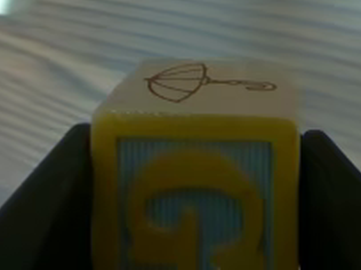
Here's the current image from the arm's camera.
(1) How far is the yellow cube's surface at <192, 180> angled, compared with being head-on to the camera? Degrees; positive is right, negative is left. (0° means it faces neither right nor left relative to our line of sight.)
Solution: -8
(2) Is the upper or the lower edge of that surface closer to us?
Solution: The upper edge.
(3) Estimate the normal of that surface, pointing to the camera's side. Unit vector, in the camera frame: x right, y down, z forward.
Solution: (-0.15, 0.29, -0.94)
